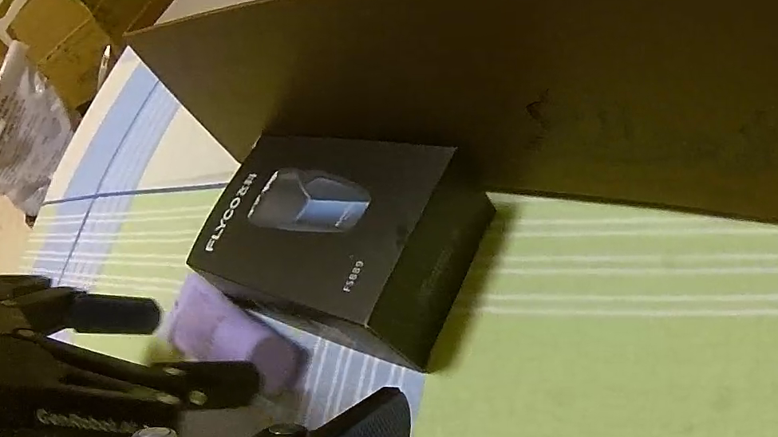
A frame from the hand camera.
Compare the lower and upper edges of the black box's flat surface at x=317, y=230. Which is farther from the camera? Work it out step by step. Normal (right, down, forward): (-0.48, -0.53, -0.70)
Result: upper
